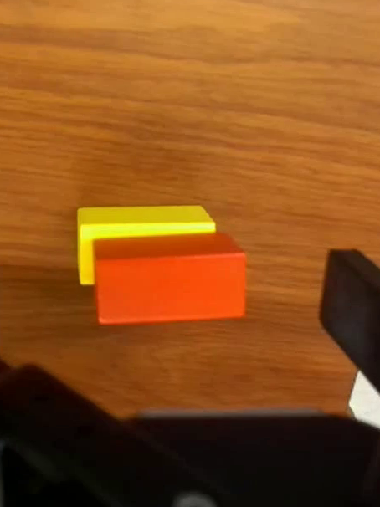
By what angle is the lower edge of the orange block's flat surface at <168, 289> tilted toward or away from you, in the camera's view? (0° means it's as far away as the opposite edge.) Away by 30°.
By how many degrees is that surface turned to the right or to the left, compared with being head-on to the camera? Right by 9°.
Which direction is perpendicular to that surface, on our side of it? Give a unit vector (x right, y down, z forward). (0.17, 0.44, -0.88)
